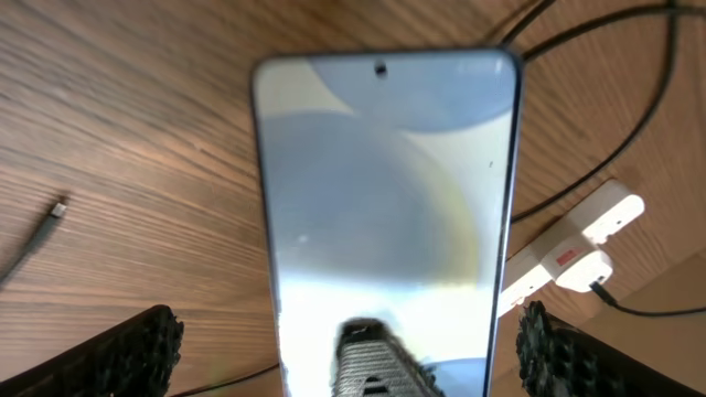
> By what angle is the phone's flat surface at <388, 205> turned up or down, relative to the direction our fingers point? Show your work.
Normal (right, down, forward): (-0.08, 0.32, -0.94)
Fingers: (0.01, -0.44, 0.90)
Result: 7 degrees up.
